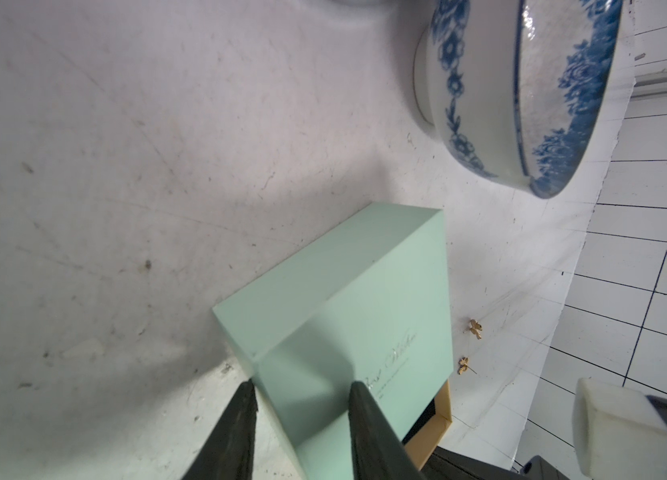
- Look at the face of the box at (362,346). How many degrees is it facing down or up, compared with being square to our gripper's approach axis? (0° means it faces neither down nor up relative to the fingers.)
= 15° up
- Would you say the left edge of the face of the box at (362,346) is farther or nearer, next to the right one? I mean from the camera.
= nearer
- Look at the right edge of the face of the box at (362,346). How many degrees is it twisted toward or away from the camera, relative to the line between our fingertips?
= 33° away
